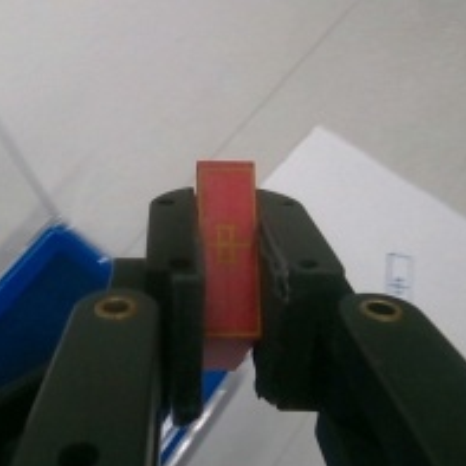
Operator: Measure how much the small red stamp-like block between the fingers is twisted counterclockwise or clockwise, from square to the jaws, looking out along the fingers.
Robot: 3° counterclockwise
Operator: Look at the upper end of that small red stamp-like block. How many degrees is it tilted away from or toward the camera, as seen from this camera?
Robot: 19° away
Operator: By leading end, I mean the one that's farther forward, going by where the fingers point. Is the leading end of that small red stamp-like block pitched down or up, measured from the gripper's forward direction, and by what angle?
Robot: 57° up
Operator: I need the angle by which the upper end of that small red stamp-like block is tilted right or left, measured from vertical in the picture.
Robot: 4° left
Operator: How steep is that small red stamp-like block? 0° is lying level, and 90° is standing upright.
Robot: 8°
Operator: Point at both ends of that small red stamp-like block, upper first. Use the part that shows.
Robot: (224, 160) and (238, 342)
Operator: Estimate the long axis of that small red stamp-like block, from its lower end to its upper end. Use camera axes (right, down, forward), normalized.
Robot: [-0.08, -0.94, 0.34]
